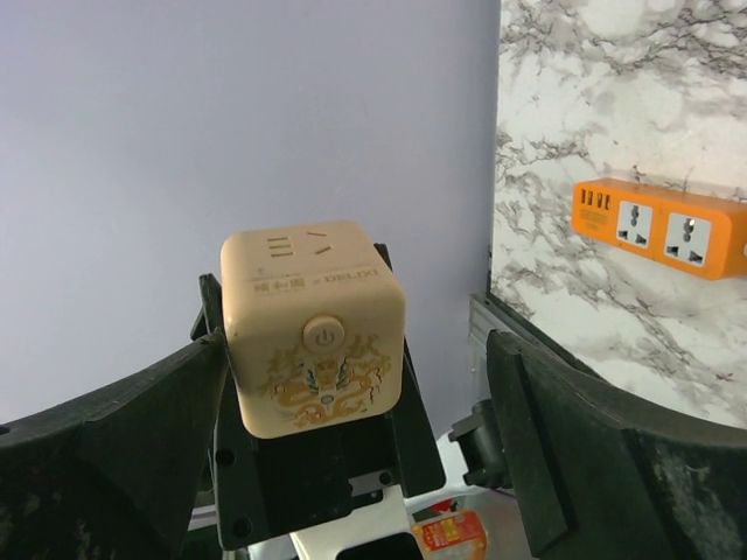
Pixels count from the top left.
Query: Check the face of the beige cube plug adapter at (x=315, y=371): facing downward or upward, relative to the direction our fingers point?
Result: up
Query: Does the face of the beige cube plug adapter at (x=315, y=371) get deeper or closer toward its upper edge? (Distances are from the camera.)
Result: closer
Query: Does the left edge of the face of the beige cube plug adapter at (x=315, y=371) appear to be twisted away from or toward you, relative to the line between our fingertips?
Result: toward
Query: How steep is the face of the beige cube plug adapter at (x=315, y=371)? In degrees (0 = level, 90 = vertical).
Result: 89°
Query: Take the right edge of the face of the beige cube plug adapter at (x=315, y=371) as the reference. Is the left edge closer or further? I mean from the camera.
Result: closer
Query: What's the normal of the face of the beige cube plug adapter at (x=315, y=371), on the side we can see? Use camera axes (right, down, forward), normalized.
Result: (0.28, 0.51, -0.81)
